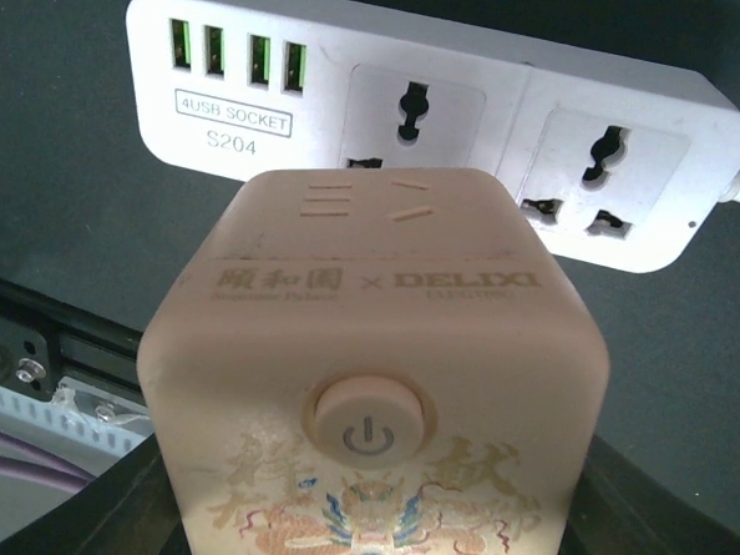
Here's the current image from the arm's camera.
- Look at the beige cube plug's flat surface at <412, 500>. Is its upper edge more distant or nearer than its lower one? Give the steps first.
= Normal (right, down, forward): x=0.01, y=0.47, z=-0.88
Result: nearer
